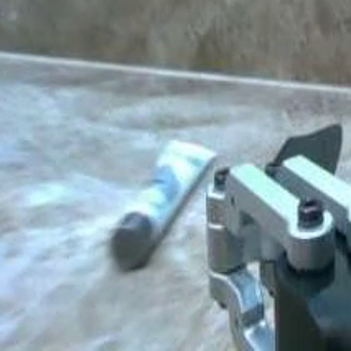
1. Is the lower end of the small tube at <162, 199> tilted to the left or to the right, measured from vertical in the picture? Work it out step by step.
Ends: lower <119, 268>; upper <200, 137>
Result: Left.
